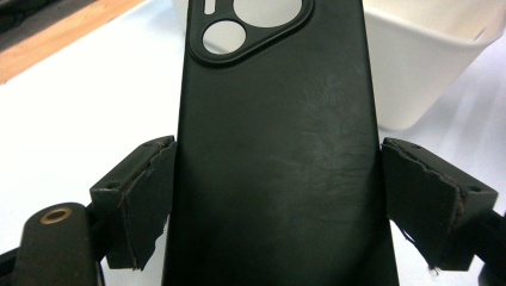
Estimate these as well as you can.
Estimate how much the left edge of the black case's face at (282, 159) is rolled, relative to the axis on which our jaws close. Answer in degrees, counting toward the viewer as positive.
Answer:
1
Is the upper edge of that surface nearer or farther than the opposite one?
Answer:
Farther.
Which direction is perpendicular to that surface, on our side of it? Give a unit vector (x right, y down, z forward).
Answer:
[0.01, -0.22, -0.97]
